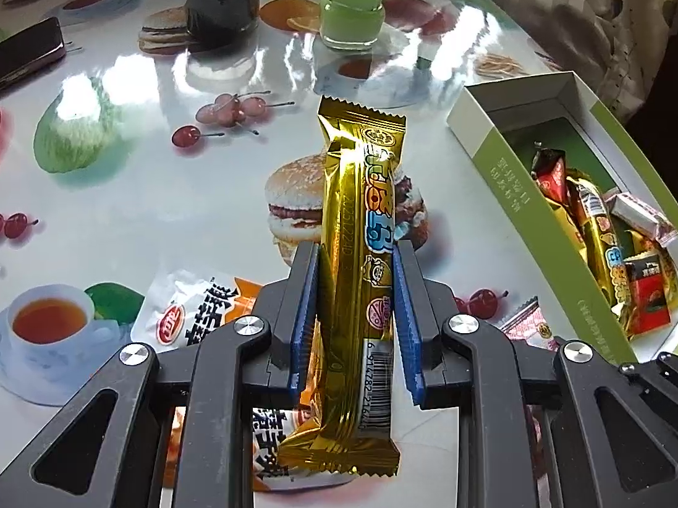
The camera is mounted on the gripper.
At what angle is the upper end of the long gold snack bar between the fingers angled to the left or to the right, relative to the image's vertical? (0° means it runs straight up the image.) To the right by 2 degrees
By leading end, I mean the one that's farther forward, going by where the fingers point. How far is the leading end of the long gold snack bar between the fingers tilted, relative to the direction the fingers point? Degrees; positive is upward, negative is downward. 42
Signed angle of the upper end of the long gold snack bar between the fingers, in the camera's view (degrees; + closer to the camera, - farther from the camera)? -17
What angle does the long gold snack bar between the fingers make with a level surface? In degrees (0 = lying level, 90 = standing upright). 6 degrees
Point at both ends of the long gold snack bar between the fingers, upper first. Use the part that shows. 361,99 and 349,474
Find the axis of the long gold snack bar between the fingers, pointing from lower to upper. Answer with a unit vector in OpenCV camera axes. (0.05, -0.95, 0.31)
